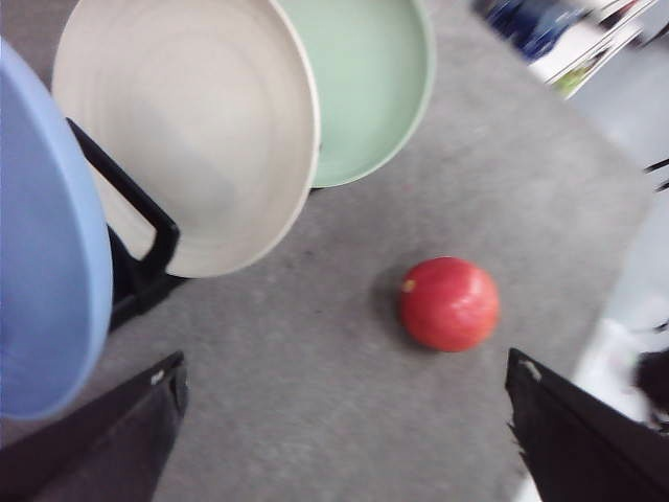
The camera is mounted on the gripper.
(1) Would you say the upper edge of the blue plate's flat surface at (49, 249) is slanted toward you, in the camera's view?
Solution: yes
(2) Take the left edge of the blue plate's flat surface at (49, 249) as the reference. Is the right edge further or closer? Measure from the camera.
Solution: closer
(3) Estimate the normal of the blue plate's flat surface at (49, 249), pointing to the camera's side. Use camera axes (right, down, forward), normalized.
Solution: x=-0.65, y=0.23, z=-0.72
